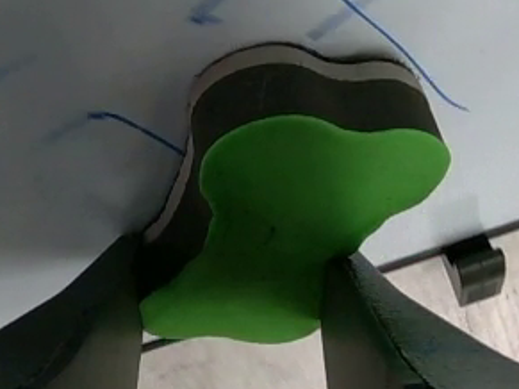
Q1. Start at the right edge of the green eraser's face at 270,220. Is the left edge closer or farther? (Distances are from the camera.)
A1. closer

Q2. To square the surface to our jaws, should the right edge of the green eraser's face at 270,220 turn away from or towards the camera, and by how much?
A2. turn it 9° towards the camera

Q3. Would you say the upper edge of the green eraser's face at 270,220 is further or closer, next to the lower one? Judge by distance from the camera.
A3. closer

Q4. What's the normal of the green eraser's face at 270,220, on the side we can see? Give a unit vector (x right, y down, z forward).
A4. [0.17, 0.75, -0.64]

